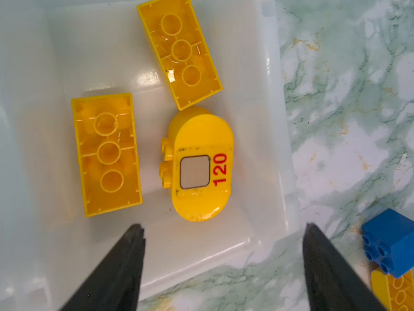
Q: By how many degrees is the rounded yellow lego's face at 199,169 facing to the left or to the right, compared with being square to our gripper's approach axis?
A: right by 20 deg
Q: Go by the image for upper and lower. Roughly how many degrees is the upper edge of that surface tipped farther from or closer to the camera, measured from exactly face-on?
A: closer by 19 deg
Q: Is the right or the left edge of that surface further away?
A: right
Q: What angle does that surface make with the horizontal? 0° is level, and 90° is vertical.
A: 1 deg
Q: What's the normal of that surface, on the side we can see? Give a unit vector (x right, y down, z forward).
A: x=0.27, y=0.28, z=-0.92
